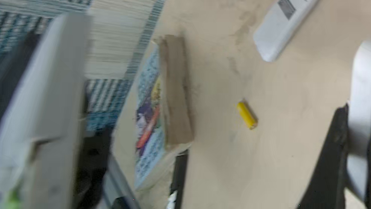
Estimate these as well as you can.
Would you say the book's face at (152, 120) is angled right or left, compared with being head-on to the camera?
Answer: Left.
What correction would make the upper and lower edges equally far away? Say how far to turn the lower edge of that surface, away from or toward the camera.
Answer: Turn it away from the camera by 1°.
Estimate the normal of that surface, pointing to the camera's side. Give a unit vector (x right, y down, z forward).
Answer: [-0.93, -0.01, -0.38]
